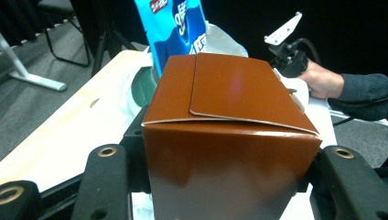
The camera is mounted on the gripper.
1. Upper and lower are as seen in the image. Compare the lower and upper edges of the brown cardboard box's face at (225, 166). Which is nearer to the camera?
Upper
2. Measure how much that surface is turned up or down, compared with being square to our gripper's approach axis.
15 deg down
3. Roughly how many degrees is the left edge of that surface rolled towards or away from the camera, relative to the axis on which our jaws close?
1 deg away
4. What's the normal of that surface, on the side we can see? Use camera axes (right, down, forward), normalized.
x=-0.02, y=0.53, z=-0.85
